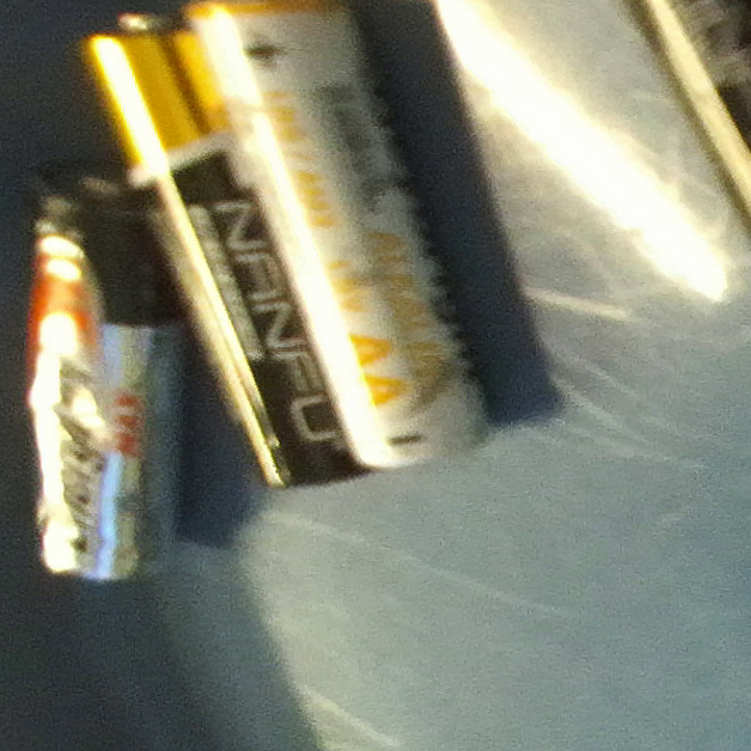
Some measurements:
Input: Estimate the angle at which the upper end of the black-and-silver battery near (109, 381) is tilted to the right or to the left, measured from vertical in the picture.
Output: 0°.
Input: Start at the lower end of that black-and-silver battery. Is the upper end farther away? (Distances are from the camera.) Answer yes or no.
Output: No.
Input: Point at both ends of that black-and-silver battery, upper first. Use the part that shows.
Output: (110, 174) and (109, 580)
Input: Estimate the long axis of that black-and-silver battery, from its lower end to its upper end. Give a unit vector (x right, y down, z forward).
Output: [0.11, -0.92, -0.36]
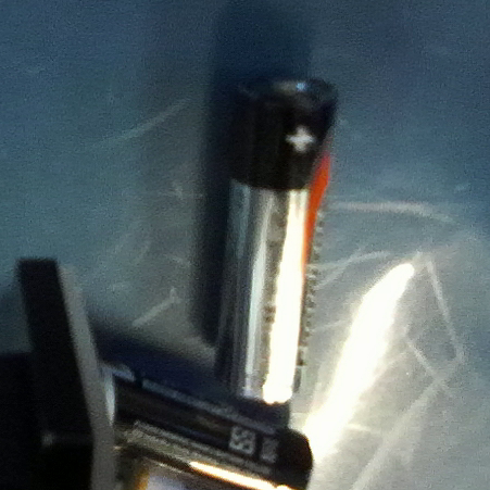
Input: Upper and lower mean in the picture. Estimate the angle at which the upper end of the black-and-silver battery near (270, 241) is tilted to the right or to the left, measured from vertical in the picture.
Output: 4° right.
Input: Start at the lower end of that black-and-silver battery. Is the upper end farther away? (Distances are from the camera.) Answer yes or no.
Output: No.
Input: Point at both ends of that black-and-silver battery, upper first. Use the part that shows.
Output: (281, 78) and (259, 402)
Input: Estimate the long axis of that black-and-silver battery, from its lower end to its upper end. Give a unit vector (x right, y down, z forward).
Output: [0.05, -0.93, -0.36]
